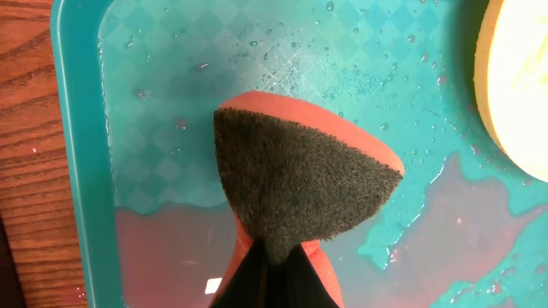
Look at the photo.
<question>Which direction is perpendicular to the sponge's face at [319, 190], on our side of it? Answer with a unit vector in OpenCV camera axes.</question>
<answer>x=0.12, y=0.16, z=-0.98</answer>
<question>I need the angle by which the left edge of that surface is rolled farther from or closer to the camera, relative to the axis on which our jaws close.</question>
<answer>7° closer.</answer>
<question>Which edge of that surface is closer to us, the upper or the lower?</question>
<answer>Upper.</answer>
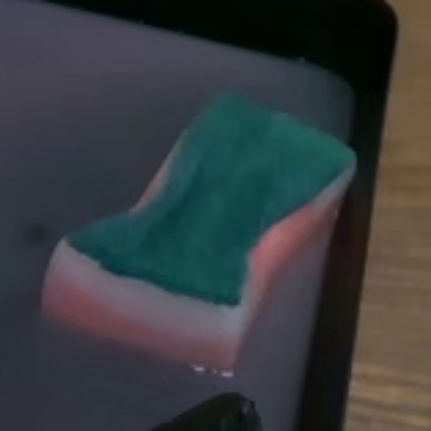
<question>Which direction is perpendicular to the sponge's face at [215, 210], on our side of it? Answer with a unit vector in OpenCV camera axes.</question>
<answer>x=0.09, y=-0.71, z=-0.70</answer>
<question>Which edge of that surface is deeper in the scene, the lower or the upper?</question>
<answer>Upper.</answer>
